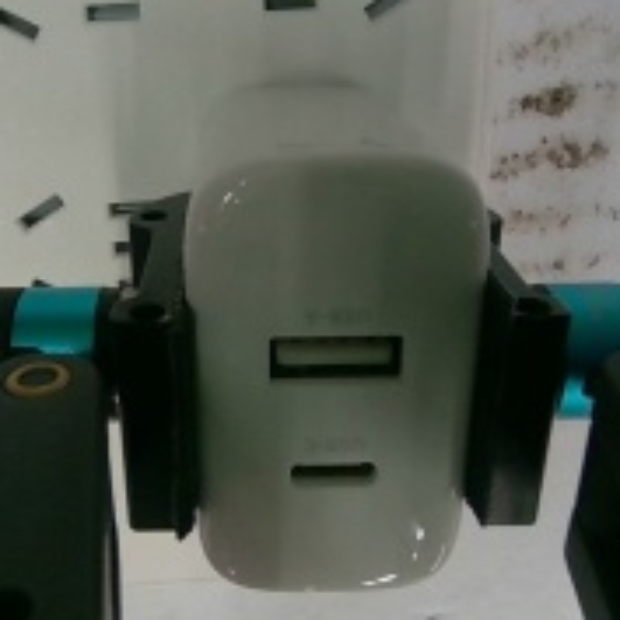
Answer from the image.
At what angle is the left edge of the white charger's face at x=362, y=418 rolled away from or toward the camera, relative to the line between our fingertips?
2 deg toward the camera

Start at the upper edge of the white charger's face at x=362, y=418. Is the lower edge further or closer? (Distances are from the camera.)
further

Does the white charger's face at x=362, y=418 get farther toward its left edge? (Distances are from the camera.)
no

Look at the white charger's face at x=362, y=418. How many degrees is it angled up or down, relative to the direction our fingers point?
0 deg

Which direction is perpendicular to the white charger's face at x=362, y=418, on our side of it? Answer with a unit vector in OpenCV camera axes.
[0.12, 0.37, -0.92]

